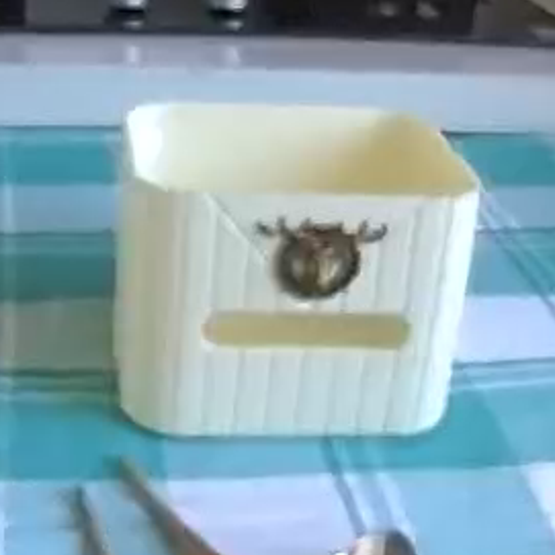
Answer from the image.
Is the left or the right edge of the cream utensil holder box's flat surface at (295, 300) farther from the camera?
The right edge
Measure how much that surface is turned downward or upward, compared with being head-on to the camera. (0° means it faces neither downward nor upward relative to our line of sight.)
28° downward
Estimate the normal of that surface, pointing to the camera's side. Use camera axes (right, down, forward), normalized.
(0.15, 0.44, -0.88)
